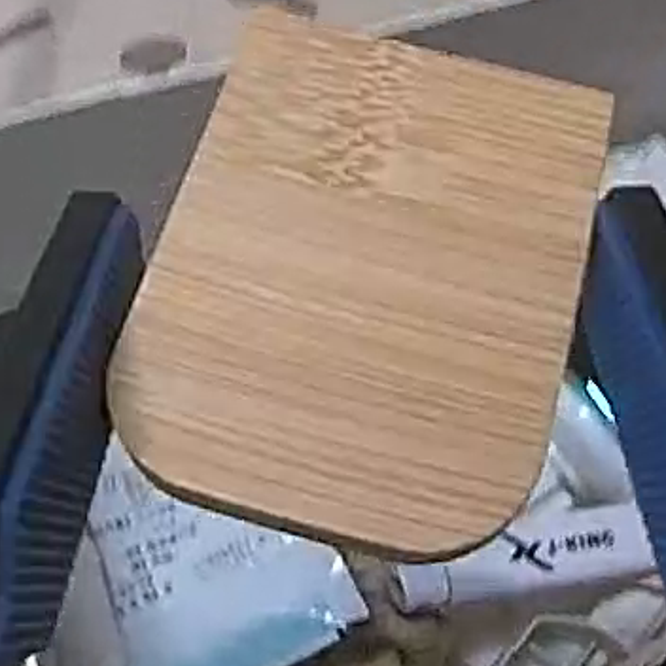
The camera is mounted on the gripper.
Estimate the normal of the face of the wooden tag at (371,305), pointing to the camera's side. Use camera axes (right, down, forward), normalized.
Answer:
[0.01, -0.32, -0.95]
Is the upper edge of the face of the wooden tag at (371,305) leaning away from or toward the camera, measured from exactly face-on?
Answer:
away from the camera
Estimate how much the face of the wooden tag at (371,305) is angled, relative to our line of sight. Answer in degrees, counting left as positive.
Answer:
-2
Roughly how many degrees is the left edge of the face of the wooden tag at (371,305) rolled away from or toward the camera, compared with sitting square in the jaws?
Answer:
toward the camera by 1°
